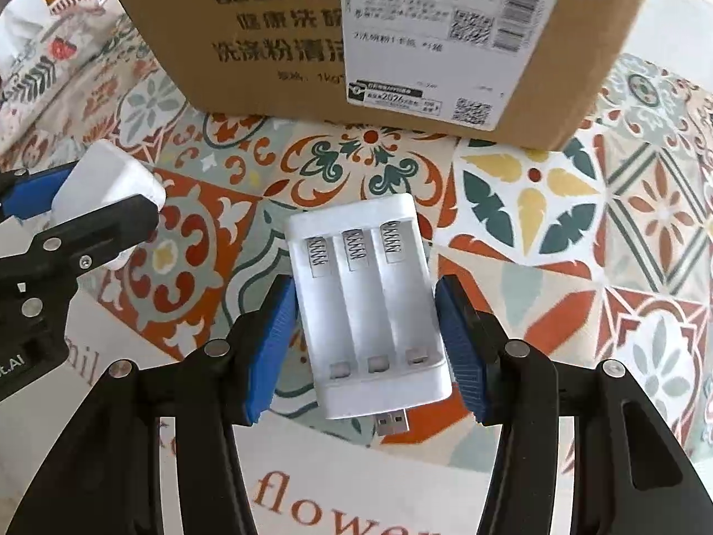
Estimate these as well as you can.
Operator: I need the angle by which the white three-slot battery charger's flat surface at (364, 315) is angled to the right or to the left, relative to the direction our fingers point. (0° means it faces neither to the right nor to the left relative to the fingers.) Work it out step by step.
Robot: Normal (right, down, forward): x=-0.02, y=-0.18, z=-0.98
Fingers: x=0.02, y=-0.45, z=0.89
Result: 0 degrees
